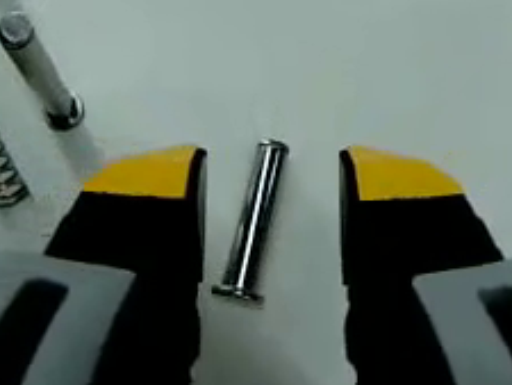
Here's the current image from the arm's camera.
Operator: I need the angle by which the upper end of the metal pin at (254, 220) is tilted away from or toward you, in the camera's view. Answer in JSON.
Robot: {"direction": "away", "degrees": 14}
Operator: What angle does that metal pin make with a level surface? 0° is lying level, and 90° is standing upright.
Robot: 2 degrees
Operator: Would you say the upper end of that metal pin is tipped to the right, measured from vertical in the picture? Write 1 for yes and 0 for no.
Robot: 1
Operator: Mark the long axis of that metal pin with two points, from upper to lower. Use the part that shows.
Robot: (274, 140) and (234, 299)
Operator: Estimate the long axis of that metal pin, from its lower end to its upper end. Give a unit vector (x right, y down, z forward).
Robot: [0.22, -0.93, 0.29]
